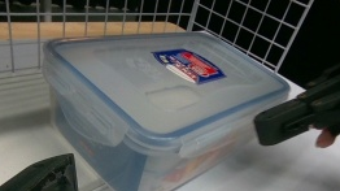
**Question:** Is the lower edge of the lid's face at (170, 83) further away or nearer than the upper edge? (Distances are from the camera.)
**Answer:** nearer

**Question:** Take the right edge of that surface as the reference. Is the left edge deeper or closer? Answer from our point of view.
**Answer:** closer

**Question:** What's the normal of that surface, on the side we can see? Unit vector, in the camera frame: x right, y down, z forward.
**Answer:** [0.24, -0.82, -0.51]

